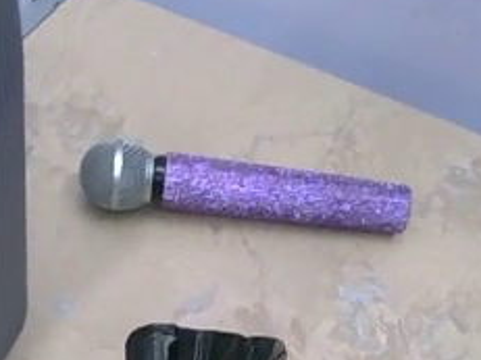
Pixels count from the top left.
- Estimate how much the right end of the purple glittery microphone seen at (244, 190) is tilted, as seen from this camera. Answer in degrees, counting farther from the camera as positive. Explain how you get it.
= Ends: right (410, 212); left (80, 169)
Axis, left to right (right, down, forward): (0.98, 0.13, 0.15)
Result: 9
